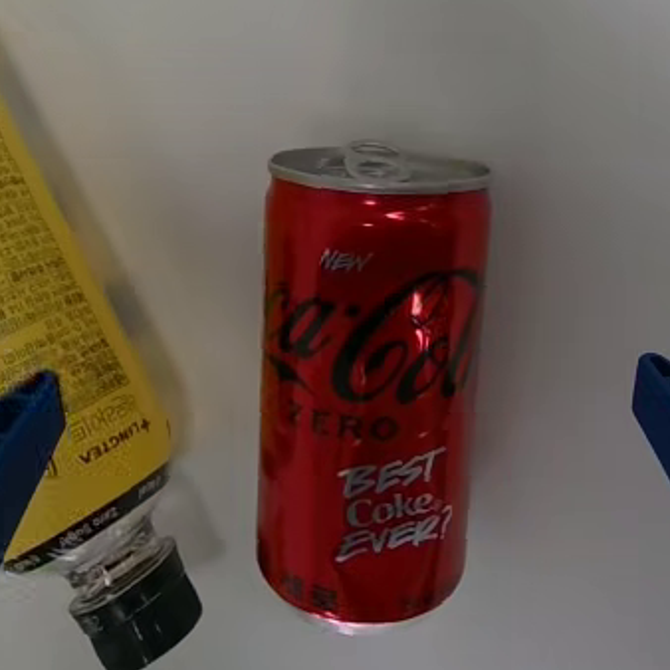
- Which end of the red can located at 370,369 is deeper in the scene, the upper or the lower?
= lower
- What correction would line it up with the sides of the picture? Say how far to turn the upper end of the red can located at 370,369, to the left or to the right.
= turn it left by 4 degrees
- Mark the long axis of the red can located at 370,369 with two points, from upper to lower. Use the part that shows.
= 385,144 and 354,629
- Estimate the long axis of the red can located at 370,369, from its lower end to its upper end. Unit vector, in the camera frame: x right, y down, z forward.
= [0.05, -0.93, -0.36]
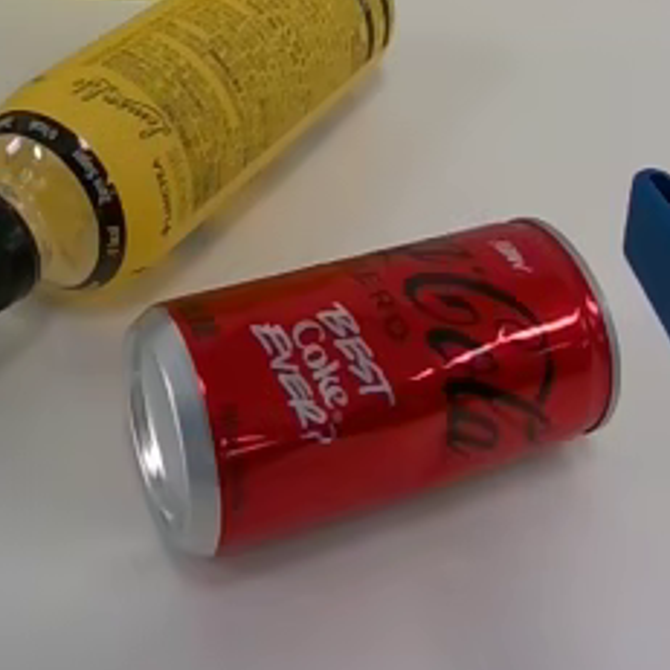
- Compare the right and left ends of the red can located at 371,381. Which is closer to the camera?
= left
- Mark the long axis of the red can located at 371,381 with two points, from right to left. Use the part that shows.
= 602,298 and 138,462
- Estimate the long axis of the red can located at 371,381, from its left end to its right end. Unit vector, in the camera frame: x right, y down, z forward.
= [0.88, -0.29, 0.38]
